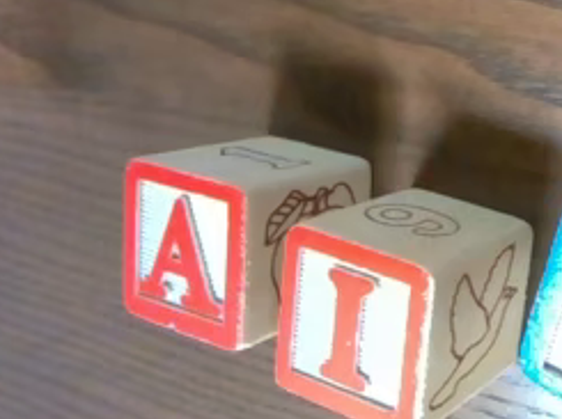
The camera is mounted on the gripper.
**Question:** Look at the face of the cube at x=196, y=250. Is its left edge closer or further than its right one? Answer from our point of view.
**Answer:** Further

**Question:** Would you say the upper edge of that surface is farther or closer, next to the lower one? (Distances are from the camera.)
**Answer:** Closer

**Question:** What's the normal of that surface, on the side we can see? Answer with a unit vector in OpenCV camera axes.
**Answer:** (-0.73, 0.19, -0.65)

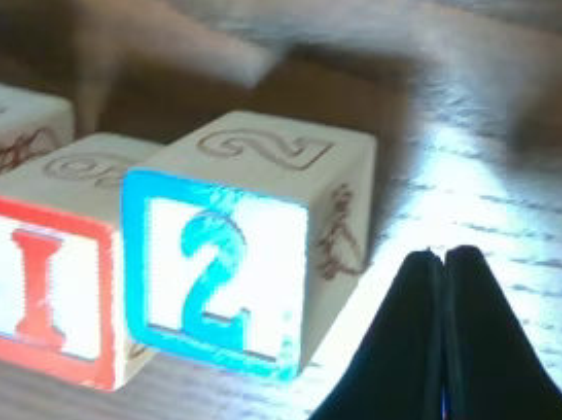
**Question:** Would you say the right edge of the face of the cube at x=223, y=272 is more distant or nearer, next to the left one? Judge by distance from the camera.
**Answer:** Nearer

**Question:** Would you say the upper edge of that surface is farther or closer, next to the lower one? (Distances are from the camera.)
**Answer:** Closer

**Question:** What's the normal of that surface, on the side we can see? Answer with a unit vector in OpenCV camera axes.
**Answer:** (-0.43, 0.39, -0.81)

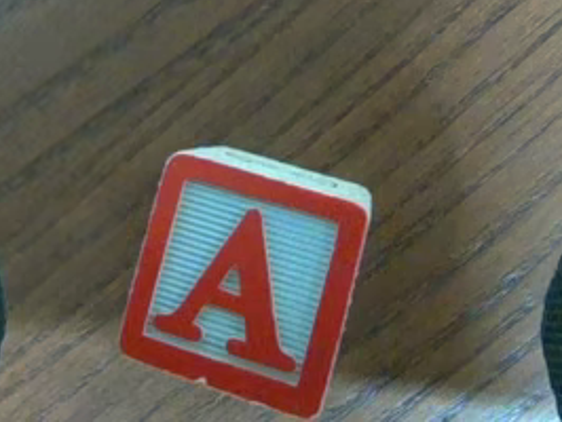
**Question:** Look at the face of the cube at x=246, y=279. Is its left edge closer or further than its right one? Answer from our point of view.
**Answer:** Further

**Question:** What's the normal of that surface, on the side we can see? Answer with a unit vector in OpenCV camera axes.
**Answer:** (-0.09, 0.11, -0.99)

